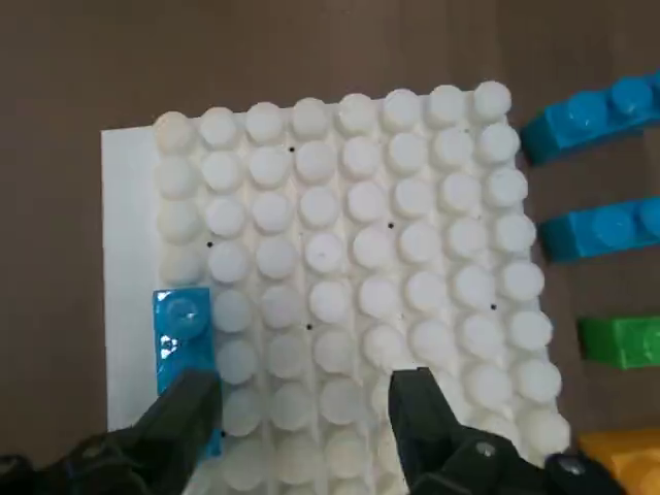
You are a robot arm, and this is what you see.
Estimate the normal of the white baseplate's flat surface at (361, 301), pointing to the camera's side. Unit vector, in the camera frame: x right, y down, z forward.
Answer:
(0.00, -0.14, -0.99)
